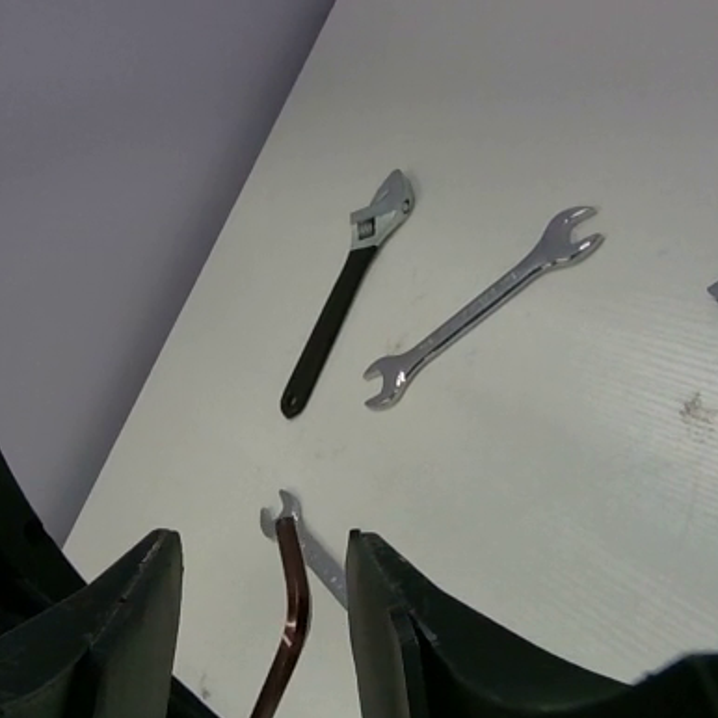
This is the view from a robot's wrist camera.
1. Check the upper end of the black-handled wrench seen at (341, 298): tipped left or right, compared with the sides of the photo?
Right
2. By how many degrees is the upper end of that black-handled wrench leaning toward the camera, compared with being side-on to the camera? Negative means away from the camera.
-8
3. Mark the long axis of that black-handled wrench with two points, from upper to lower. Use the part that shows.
(399, 170) and (286, 417)
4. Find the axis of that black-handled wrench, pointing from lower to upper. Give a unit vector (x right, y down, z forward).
x=0.42, y=-0.91, z=0.07
